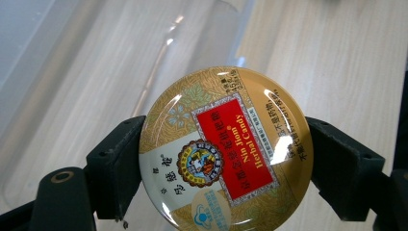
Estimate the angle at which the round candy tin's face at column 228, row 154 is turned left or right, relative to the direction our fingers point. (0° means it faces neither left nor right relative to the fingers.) 0 degrees
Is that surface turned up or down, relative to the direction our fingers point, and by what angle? up by 22 degrees
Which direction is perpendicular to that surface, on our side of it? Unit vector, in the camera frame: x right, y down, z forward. x=0.00, y=-0.07, z=-1.00
